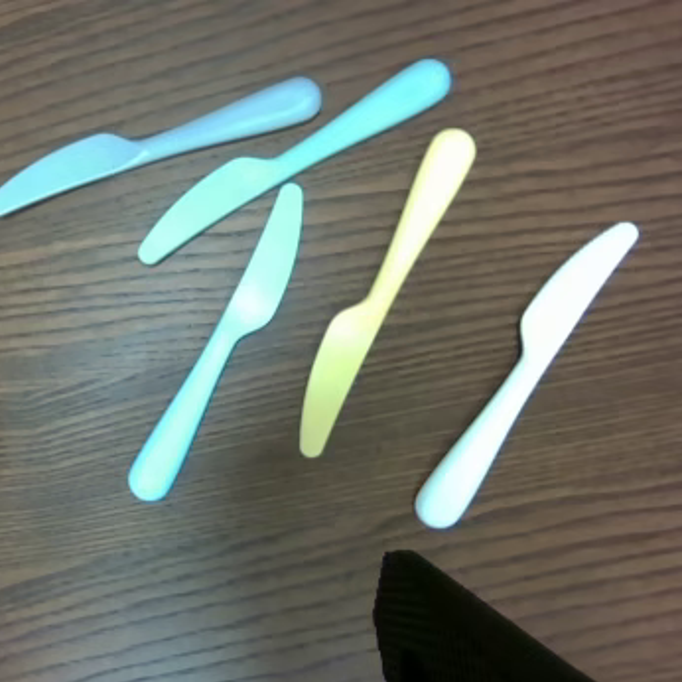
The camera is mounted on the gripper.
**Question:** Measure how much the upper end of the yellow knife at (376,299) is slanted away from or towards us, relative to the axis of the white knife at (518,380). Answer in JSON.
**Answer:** {"direction": "towards", "degrees": 2}

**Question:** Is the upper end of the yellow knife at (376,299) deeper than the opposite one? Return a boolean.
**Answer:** true

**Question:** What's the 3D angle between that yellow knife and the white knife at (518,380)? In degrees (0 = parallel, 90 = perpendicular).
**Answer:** 2 degrees

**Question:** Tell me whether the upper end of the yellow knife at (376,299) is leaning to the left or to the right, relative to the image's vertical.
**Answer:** right

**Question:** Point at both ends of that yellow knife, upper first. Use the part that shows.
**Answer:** (467,133) and (294,448)

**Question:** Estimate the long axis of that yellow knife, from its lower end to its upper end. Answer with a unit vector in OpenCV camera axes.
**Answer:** (0.47, -0.88, 0.08)

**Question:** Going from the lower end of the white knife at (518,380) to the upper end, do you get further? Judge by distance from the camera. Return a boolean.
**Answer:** true

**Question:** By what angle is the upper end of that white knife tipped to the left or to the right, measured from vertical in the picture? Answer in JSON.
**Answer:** {"direction": "right", "degrees": 31}

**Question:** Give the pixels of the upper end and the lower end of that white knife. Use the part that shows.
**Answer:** (613,218) and (430,527)

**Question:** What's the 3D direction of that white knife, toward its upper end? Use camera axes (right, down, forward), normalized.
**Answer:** (0.49, -0.86, 0.11)

